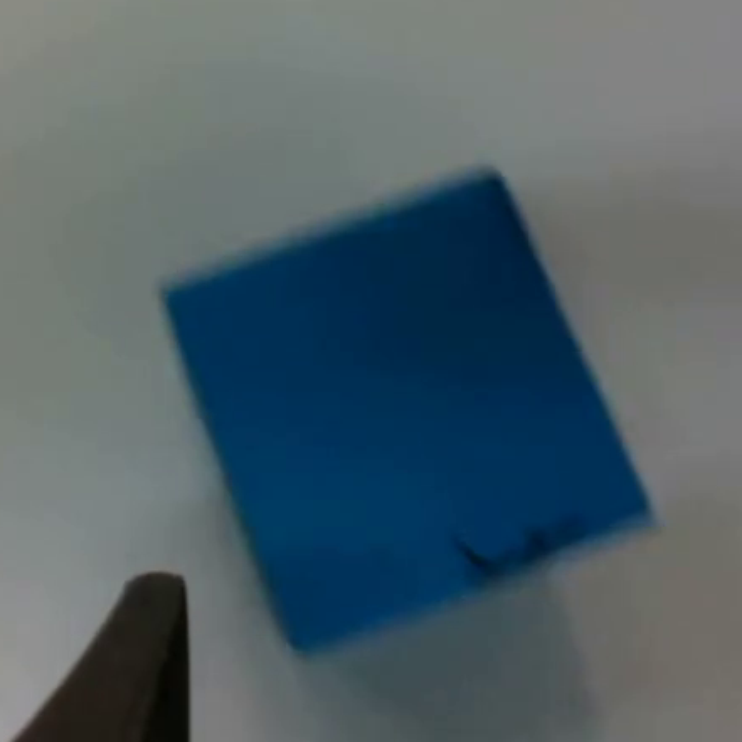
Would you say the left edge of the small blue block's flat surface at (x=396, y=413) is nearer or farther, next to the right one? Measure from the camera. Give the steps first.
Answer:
Normal (right, down, forward): [0.14, -0.18, -0.97]
Result: Nearer
